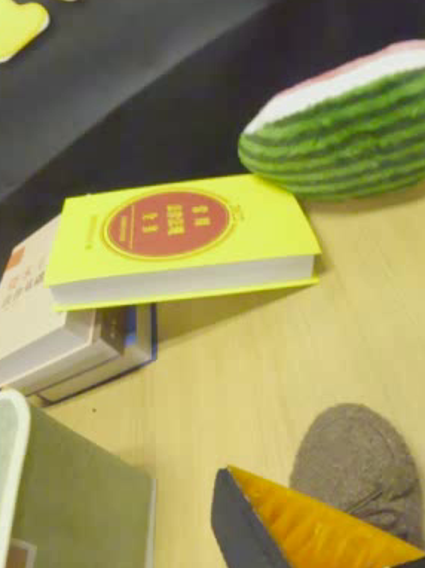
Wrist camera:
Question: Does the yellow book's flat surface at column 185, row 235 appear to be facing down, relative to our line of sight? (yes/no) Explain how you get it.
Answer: Normal (right, down, forward): (-0.06, -0.73, -0.68)
Result: No

